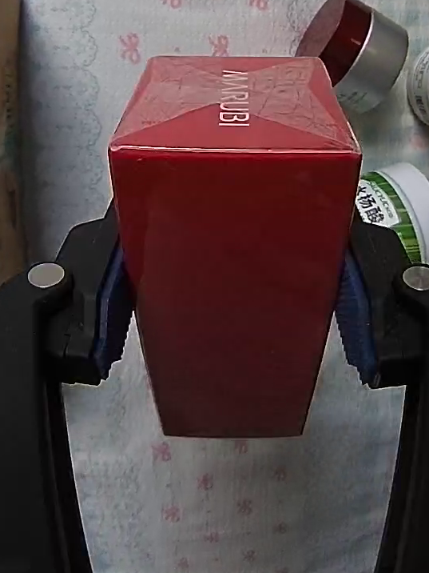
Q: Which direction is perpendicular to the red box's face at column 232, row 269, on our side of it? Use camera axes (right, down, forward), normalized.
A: [-0.06, 0.73, -0.68]
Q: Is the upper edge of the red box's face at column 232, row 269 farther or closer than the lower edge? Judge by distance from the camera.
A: closer
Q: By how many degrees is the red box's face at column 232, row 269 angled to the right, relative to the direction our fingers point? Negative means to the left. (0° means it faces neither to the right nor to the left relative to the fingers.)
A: -2
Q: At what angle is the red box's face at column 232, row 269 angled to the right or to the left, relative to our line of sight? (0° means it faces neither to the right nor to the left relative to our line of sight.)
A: left by 2 degrees
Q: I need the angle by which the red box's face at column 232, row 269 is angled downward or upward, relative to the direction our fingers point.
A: down by 6 degrees
